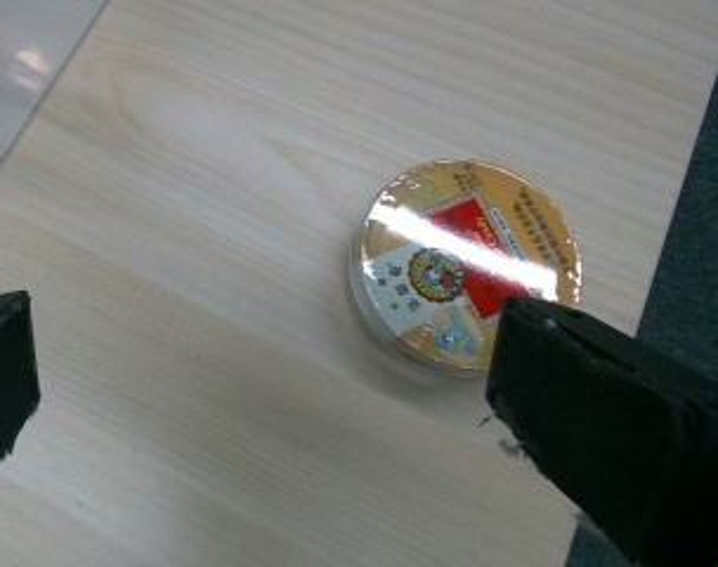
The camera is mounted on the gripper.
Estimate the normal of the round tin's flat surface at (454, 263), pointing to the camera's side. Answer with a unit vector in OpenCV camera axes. x=0.25, y=-0.24, z=-0.94
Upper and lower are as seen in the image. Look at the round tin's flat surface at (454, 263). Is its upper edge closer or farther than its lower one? Farther.
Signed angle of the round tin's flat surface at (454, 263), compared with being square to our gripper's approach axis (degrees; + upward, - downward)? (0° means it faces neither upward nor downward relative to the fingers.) 32
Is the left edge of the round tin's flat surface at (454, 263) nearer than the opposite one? Yes.
